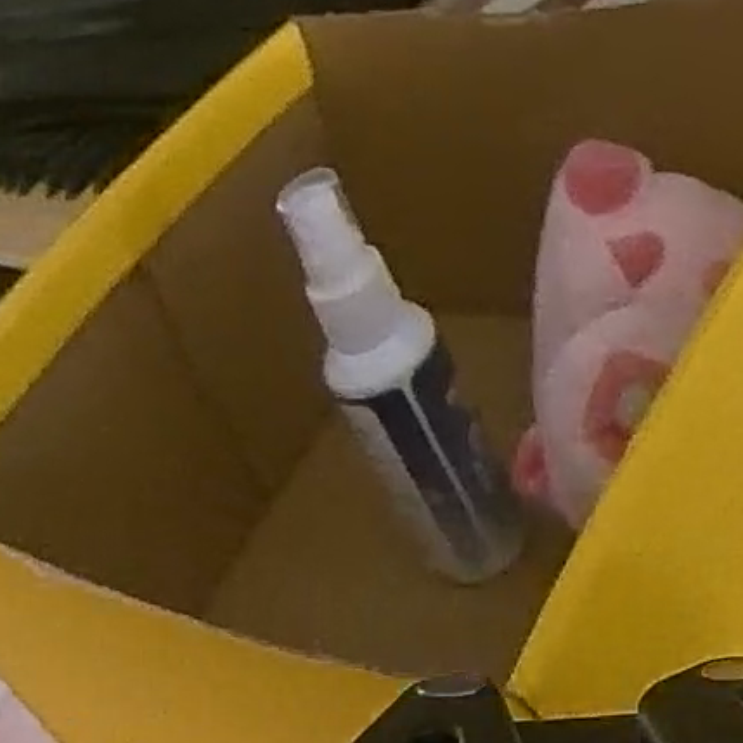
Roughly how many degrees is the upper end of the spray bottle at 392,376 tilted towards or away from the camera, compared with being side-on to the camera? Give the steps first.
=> Ends: upper 304,174; lower 496,572
Axis, lower to upper (right, down, forward): x=-0.44, y=-0.81, z=-0.38
Result: towards by 24°
